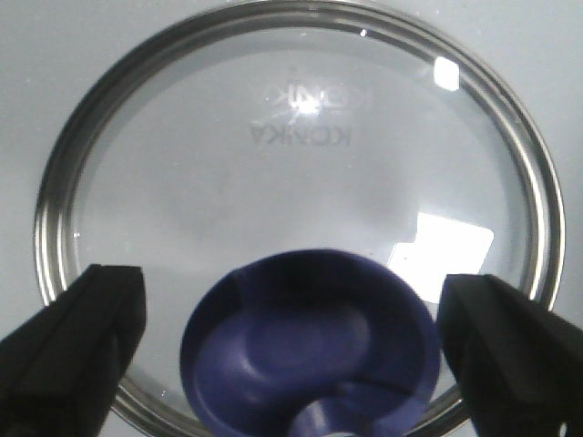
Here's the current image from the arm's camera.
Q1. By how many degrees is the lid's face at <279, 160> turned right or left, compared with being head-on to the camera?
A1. left by 2 degrees

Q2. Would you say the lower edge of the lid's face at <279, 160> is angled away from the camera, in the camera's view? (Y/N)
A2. Y

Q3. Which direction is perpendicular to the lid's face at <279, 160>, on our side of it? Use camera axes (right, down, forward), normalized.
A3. (-0.01, 0.32, -0.95)

